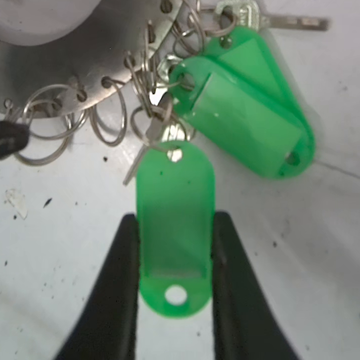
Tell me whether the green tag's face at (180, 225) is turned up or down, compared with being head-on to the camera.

down

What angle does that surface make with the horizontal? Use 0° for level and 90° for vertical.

14°

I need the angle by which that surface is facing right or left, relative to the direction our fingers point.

left by 4°

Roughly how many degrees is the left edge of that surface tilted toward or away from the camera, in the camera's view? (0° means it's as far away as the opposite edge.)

away from the camera by 2°

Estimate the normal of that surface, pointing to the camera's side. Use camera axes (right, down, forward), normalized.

[-0.03, 0.32, -0.95]

